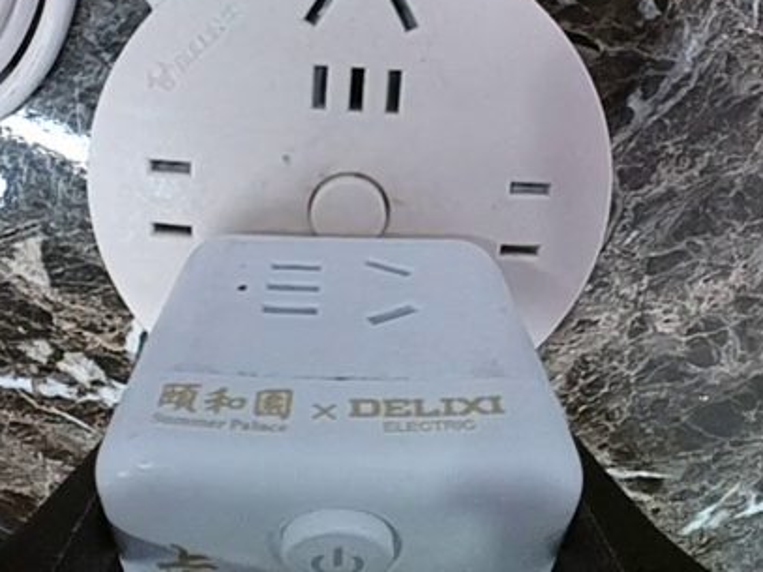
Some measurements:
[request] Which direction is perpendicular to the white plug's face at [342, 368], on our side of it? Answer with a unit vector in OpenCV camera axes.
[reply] x=0.07, y=-0.85, z=-0.52
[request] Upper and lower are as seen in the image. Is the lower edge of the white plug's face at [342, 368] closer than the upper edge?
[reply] yes
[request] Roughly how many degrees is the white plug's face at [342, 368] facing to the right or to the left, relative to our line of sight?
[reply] 4 degrees right
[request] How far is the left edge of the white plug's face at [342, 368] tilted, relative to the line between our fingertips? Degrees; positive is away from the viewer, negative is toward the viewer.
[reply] -3
